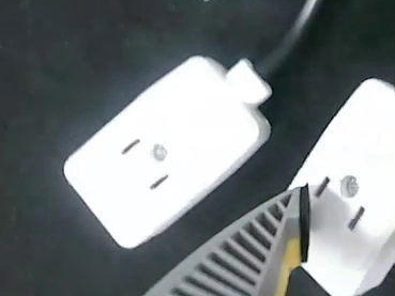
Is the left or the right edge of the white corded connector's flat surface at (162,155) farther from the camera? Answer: Left.
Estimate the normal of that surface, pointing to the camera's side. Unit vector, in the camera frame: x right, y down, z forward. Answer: (-0.31, 0.07, -0.95)
